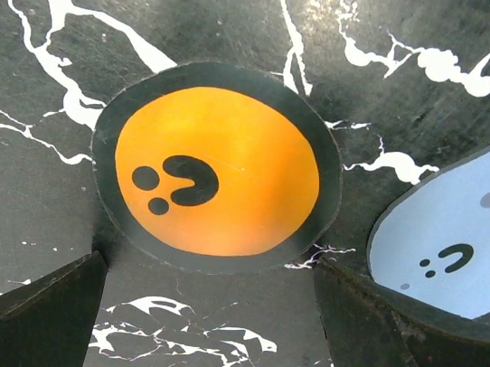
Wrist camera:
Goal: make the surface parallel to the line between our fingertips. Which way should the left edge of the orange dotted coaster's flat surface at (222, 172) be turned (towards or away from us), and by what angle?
0°
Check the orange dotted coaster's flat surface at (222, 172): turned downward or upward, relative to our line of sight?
down
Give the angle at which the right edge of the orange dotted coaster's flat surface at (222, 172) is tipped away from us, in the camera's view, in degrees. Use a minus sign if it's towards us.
2
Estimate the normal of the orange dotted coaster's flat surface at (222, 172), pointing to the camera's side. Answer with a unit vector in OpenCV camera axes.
(0.08, 0.44, -0.89)
